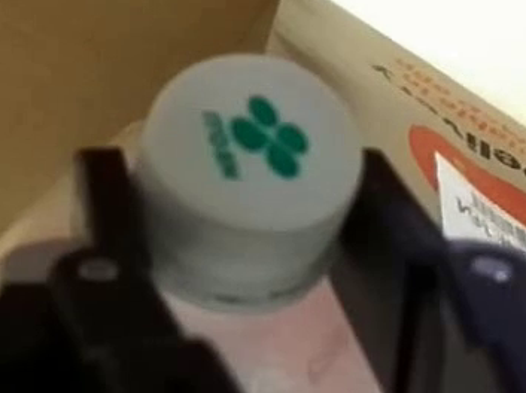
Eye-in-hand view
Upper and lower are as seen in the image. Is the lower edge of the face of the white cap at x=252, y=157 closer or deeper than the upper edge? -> Closer.
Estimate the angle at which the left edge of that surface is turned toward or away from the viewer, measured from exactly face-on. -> 17° toward.
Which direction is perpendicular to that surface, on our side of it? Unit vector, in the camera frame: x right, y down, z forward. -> (0.25, -0.56, -0.79)
